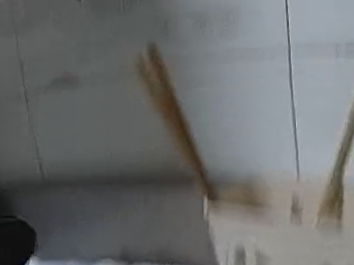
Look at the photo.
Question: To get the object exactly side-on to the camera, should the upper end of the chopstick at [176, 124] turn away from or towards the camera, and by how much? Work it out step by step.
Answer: Ends: upper [141, 48]; lower [213, 201]
Axis, lower to upper (right, down, forward): (-0.43, -0.89, -0.14)
Result: turn it away from the camera by 7°

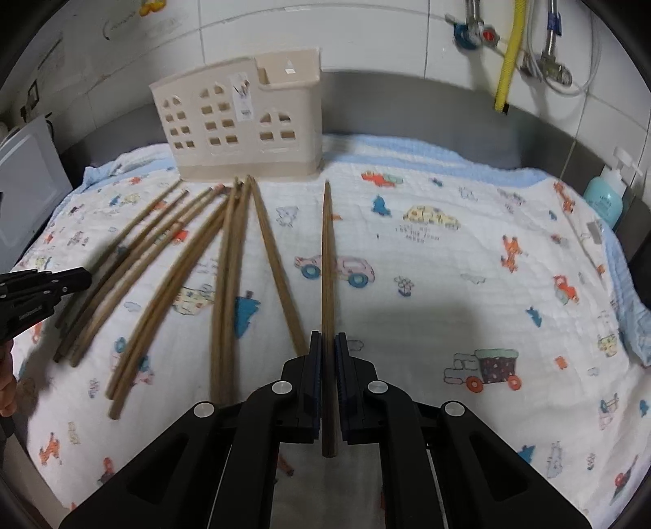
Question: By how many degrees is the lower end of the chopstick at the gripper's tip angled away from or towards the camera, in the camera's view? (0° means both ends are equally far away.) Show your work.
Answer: Ends: lower [329, 457]; upper [326, 180]
Axis, upper to lower (right, down, forward): (0.00, 0.71, -0.70)
Result: towards by 46°

